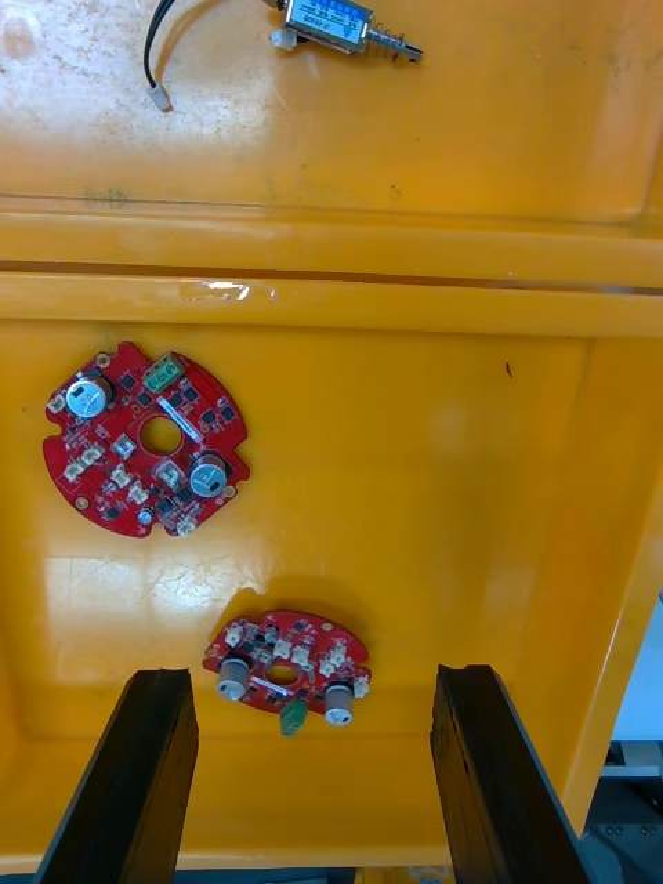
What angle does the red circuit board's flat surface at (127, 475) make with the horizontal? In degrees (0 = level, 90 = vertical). 9°
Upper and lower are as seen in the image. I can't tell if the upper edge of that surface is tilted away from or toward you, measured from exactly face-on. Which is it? Toward me
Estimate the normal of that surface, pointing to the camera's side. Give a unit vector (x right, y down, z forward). [0.16, 0.27, -0.95]
